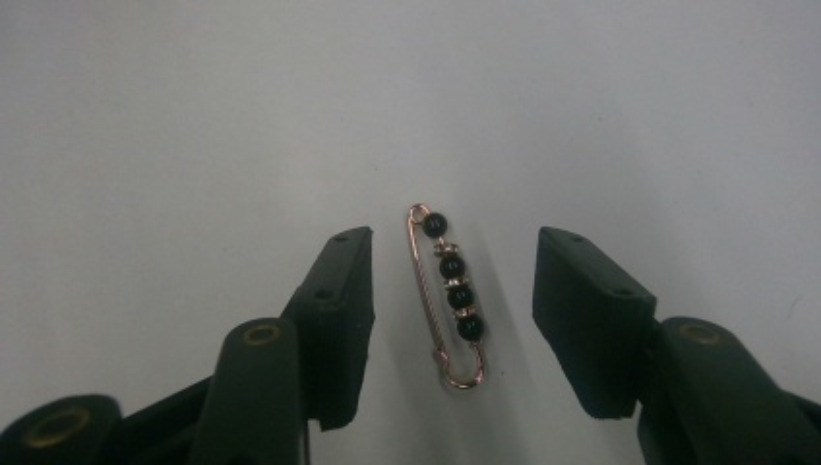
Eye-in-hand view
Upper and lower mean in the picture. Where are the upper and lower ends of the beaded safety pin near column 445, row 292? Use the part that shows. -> column 420, row 203 and column 471, row 387
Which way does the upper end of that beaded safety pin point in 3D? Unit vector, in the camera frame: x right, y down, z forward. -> x=-0.25, y=-0.94, z=0.22
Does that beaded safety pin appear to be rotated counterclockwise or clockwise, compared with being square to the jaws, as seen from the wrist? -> counterclockwise
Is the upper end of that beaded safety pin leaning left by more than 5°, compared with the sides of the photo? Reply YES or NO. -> YES
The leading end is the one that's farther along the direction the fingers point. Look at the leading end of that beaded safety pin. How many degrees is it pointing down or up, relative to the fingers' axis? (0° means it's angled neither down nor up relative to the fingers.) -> up by 59°
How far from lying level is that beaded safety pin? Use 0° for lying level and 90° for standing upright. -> 0°
